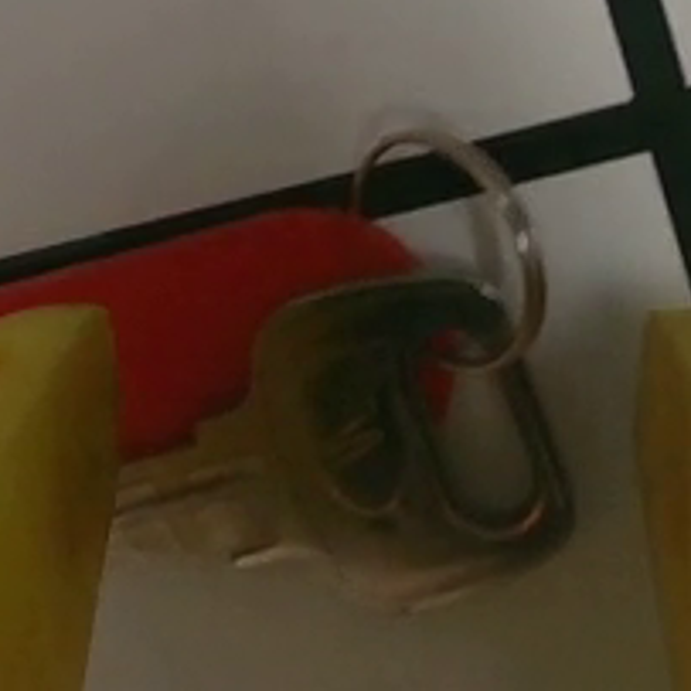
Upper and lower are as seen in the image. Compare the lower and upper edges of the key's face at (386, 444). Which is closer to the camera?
The upper edge.
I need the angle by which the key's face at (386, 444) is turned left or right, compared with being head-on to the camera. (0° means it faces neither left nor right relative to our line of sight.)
Left by 1°.
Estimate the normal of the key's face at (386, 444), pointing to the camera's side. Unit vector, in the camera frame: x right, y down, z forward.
x=-0.05, y=0.35, z=-0.94
